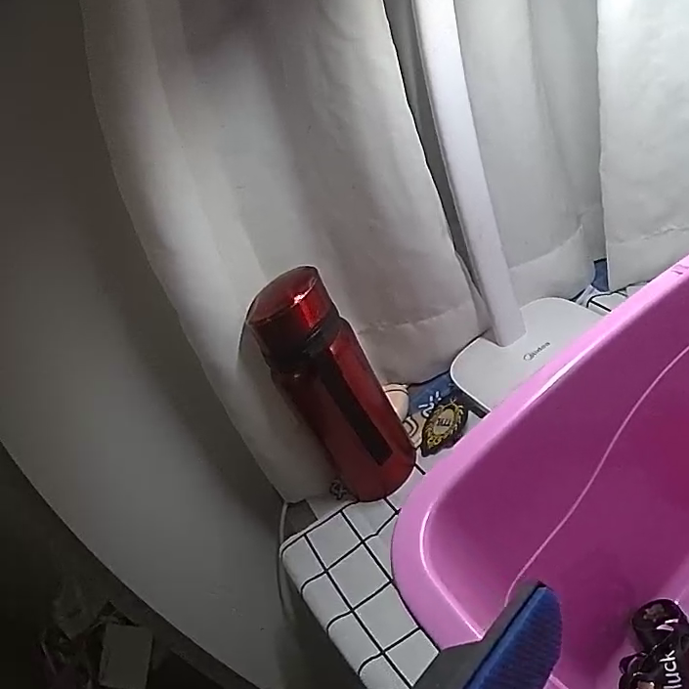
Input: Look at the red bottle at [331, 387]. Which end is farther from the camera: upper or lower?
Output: lower
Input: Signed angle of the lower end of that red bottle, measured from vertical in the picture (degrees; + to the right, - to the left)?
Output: 31
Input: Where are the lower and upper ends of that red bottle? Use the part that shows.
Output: [398, 489] and [273, 279]
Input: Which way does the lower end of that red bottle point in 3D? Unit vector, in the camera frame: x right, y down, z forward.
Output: (0.48, 0.79, 0.38)
